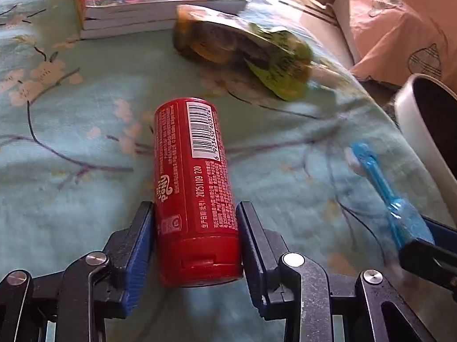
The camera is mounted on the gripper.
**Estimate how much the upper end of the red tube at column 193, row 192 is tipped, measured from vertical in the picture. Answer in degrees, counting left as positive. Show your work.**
Ends: upper column 185, row 97; lower column 200, row 286
Result: 5

